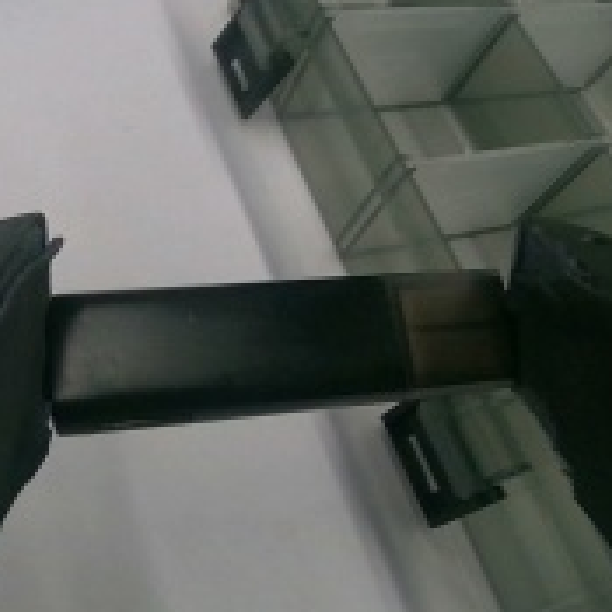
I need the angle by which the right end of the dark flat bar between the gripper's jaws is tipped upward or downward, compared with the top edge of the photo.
5° up.
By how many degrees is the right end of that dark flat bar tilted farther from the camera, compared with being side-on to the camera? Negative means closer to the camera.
10
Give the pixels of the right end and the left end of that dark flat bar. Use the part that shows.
(511,330) and (49,366)
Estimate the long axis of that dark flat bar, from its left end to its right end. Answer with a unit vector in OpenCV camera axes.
(0.98, -0.08, 0.19)
